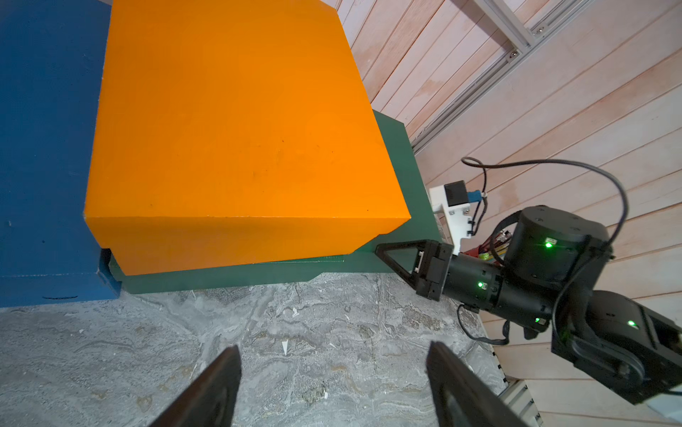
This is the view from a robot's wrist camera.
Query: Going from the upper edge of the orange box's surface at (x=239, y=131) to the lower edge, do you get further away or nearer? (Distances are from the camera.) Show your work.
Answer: Normal (right, down, forward): [0.51, -0.44, -0.74]
Result: Nearer
